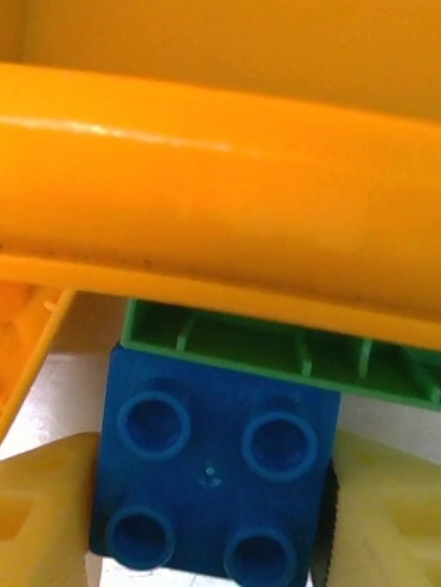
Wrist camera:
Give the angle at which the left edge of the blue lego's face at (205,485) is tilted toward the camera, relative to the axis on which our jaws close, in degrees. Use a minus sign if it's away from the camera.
-4
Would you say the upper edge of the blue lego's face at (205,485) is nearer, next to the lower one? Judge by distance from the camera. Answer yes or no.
Yes
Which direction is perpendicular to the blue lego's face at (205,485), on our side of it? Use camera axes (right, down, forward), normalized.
[-0.04, 0.15, -0.99]
